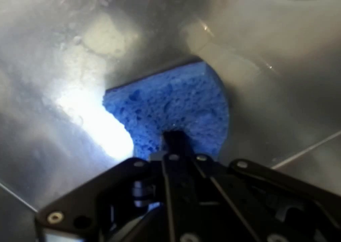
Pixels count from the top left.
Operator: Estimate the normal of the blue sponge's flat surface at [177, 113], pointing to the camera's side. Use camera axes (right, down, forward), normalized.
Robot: (0.14, 0.45, -0.88)
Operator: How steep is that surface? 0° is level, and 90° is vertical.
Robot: 1°
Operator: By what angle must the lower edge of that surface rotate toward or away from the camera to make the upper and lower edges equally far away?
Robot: turn it toward the camera by 25°
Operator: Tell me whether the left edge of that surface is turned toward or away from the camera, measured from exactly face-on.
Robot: toward
